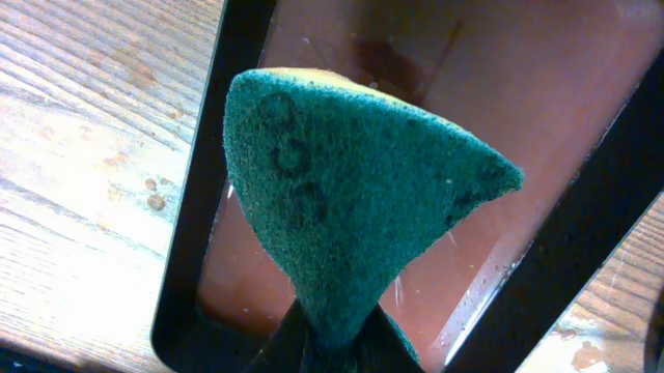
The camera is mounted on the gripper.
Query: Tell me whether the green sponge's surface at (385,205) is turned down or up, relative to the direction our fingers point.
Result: up
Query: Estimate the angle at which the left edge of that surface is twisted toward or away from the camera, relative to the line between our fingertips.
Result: toward by 4 degrees
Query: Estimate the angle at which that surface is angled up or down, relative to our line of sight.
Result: down by 18 degrees
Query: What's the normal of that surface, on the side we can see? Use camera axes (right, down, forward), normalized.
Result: (0.07, 0.25, -0.96)
